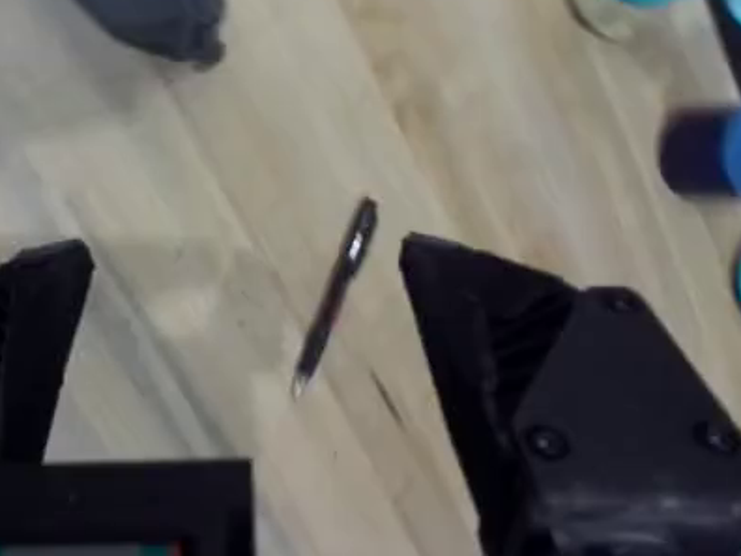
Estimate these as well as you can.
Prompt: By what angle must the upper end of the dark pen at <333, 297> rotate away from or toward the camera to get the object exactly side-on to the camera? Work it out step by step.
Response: Ends: upper <372, 199>; lower <294, 397>
Axis, lower to upper (right, down, forward): (0.37, -0.93, 0.06)
Result: turn it toward the camera by 1 degree

